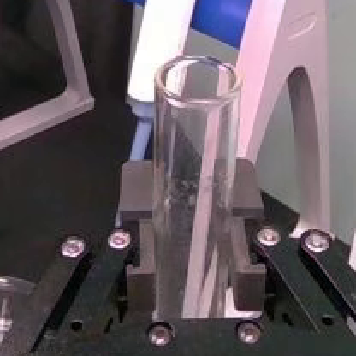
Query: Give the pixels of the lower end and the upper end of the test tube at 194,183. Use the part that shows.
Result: 189,322 and 199,58
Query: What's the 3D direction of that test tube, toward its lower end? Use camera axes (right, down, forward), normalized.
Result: [-0.03, 0.85, 0.53]
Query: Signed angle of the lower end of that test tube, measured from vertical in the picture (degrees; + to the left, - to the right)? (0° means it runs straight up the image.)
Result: 2
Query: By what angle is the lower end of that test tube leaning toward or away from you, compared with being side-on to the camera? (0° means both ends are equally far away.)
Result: away by 33 degrees
